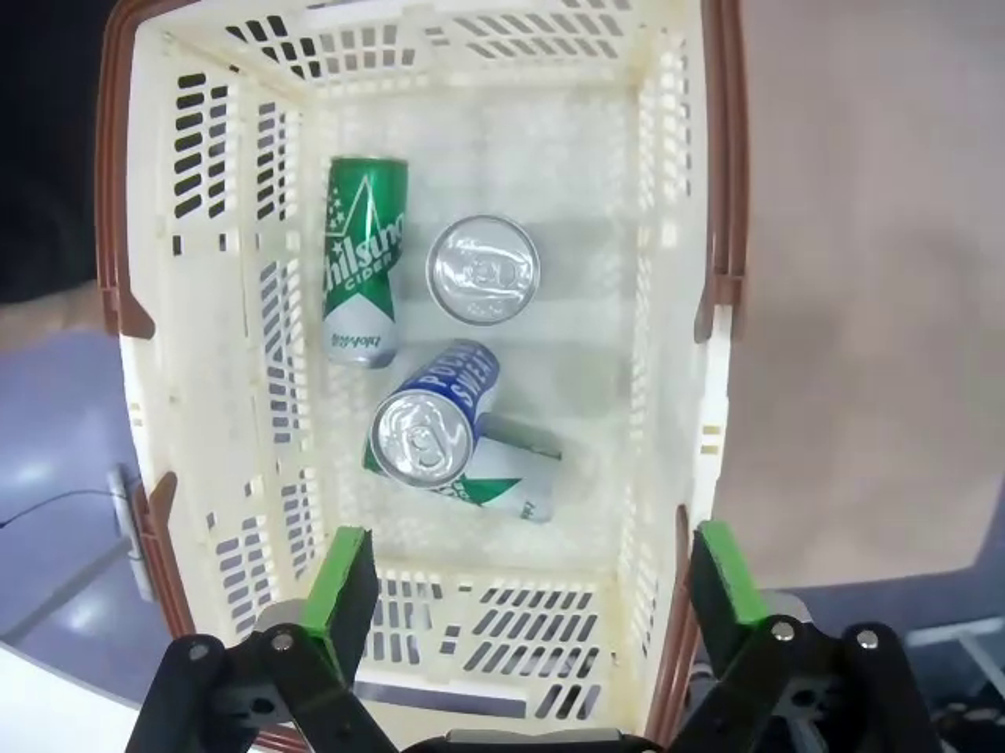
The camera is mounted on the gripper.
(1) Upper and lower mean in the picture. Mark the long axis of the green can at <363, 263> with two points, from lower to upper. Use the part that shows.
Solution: <361, 367> and <368, 158>
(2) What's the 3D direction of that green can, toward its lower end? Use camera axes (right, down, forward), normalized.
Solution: [-0.06, 0.97, 0.25]
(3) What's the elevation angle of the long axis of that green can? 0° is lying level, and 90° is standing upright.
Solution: 1°
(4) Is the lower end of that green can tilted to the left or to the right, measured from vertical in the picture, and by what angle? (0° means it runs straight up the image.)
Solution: 2° to the left
